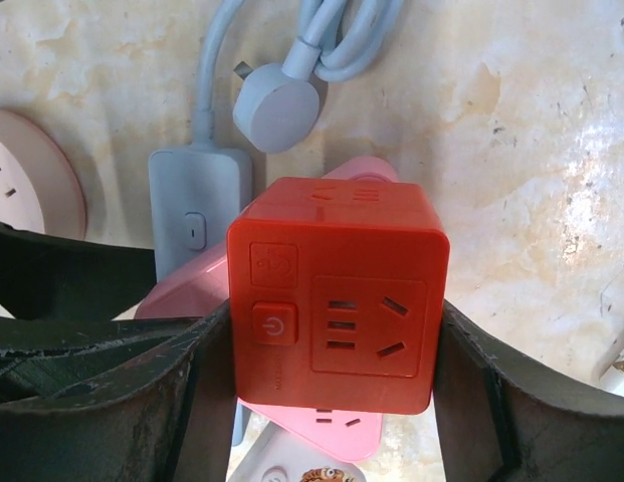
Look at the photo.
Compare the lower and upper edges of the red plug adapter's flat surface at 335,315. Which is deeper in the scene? lower
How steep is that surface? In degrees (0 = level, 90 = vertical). 11°
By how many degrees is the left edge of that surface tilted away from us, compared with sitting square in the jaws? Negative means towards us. 3
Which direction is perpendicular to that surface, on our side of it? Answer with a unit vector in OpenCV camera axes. x=-0.12, y=0.28, z=-0.95
